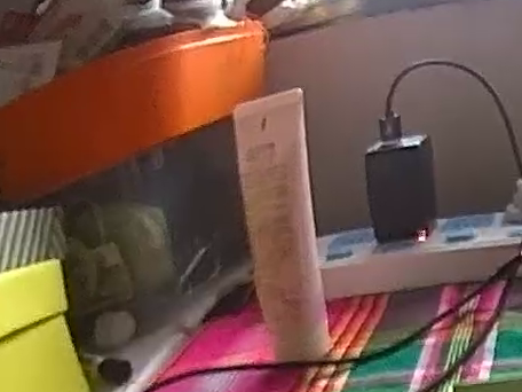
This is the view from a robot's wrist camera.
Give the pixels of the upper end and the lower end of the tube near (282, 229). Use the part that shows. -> (271, 94) and (303, 364)
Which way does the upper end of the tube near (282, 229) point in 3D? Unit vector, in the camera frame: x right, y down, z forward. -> x=-0.18, y=-0.98, z=-0.08
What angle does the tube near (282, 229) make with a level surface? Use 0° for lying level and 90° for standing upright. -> 84°.
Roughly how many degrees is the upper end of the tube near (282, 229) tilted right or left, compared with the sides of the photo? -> 7° left.
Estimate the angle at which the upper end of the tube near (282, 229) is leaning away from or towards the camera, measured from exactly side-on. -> 8° towards.
